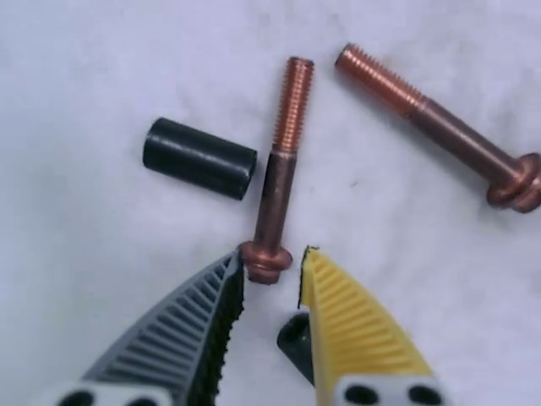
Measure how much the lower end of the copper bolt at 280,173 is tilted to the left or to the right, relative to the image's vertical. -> 11 degrees left.
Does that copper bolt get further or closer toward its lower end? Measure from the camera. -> Further.
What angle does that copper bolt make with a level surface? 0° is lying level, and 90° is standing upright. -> 5 degrees.
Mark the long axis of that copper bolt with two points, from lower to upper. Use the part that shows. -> 259,283 and 302,58
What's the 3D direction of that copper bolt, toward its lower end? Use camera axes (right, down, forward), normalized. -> [-0.18, 0.95, 0.26]
